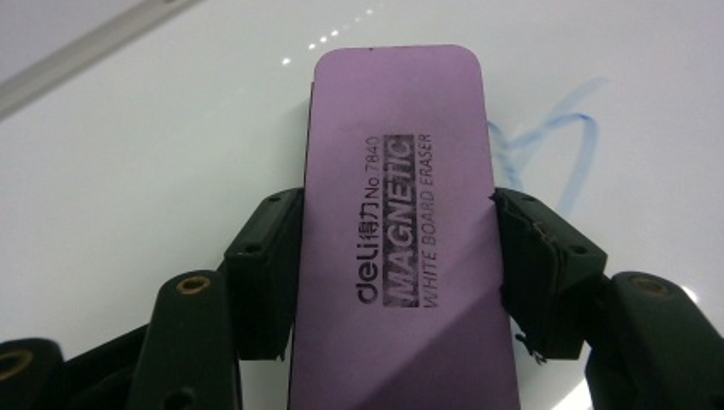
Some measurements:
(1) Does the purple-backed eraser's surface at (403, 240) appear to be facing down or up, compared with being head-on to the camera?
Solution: up
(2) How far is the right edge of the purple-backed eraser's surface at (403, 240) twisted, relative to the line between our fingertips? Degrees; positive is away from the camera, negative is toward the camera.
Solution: -3
